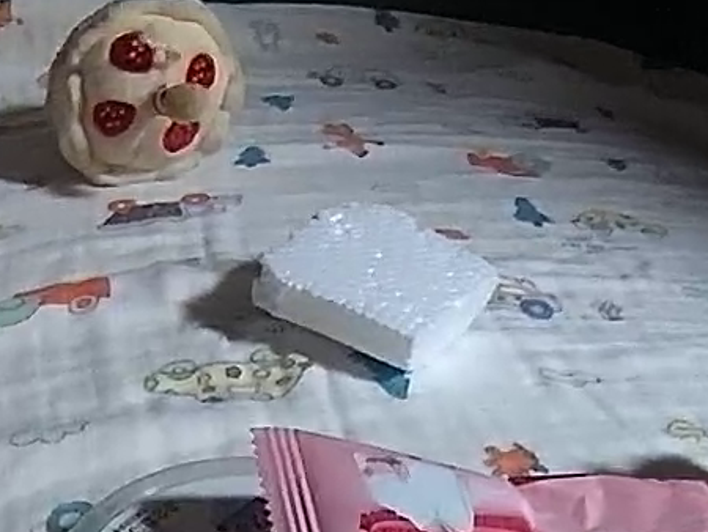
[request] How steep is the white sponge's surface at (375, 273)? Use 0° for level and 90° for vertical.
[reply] 10°.
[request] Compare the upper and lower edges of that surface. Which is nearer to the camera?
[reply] The lower edge.
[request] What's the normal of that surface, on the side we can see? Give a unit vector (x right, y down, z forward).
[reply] (0.18, -0.79, -0.59)
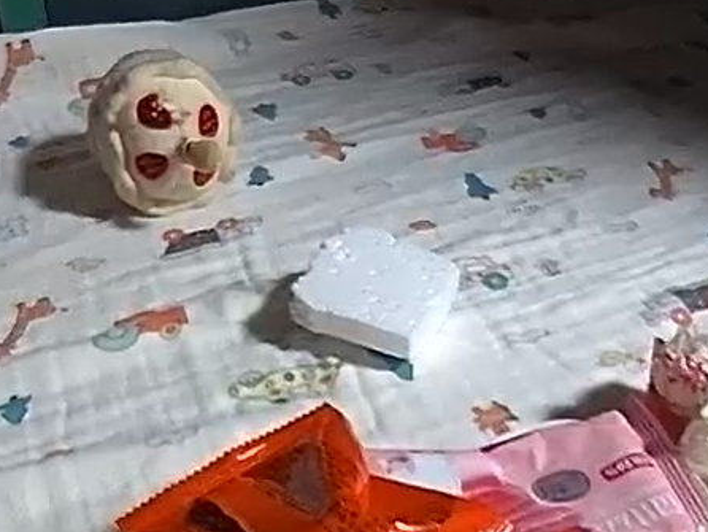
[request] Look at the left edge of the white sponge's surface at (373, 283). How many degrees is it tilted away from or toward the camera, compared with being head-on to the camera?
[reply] Toward the camera by 4°.
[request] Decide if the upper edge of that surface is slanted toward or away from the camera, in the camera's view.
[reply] Away from the camera.
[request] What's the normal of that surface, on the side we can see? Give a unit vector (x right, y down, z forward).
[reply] (0.04, -0.75, -0.66)
